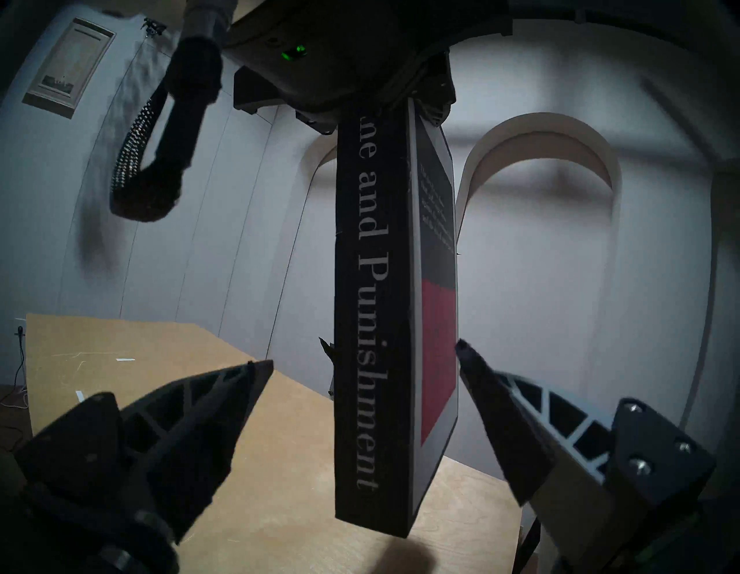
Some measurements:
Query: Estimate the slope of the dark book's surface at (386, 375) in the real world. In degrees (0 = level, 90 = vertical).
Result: 88 degrees
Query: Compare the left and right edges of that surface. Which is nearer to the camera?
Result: Right
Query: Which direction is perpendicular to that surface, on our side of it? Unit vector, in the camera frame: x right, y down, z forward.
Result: [-0.42, -0.07, -0.90]
